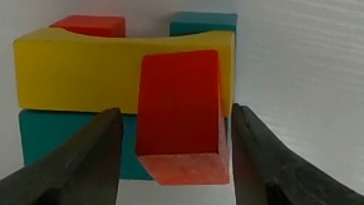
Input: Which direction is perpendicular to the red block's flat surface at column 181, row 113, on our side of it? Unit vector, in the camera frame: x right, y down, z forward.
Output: [-0.17, -0.36, -0.92]
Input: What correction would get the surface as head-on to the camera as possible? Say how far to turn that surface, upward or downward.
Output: Turn it down by 20 degrees.
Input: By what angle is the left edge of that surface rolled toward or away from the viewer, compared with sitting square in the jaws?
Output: Away by 8 degrees.
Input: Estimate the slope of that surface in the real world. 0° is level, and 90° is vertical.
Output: 41 degrees.
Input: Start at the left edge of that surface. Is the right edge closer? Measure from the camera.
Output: Yes.
